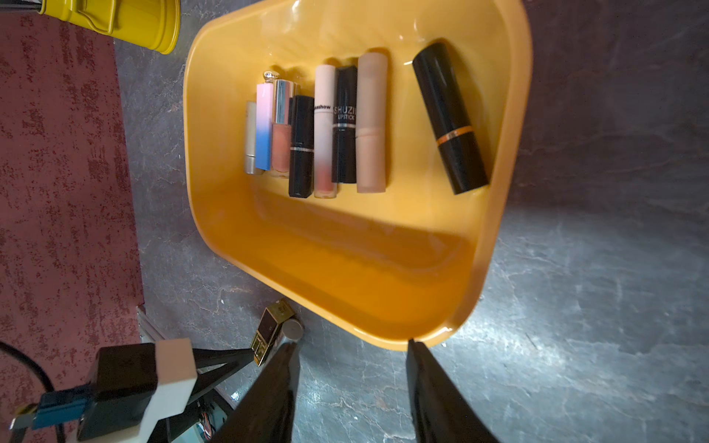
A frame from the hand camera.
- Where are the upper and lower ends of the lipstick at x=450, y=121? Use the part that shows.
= x=426, y=47 and x=471, y=190
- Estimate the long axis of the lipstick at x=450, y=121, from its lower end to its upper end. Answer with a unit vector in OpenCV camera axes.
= x=-0.31, y=-0.95, z=0.00
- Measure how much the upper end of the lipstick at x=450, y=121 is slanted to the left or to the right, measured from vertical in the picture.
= To the left by 18 degrees
